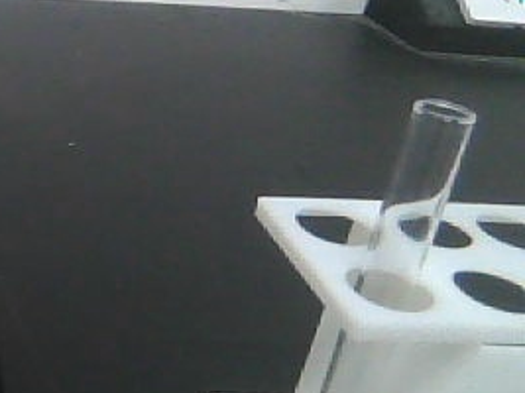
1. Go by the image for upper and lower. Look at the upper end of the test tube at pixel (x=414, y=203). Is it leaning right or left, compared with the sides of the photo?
Right.
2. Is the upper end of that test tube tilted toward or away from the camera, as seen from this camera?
Toward.
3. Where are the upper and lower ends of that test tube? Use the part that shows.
(x=450, y=102) and (x=377, y=302)
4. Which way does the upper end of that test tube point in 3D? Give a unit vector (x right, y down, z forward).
(0.26, -0.89, -0.37)
